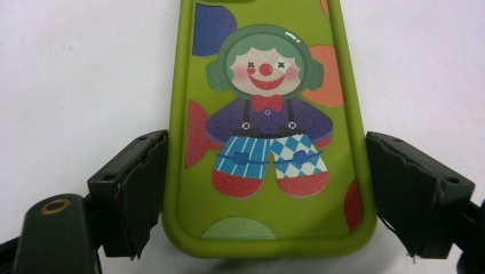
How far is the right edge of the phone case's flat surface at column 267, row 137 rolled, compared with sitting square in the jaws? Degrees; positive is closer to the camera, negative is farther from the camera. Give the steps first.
Normal (right, down, forward): x=0.02, y=-0.32, z=-0.95
Line between the fingertips: x=1.00, y=0.00, z=0.00
Result: -1
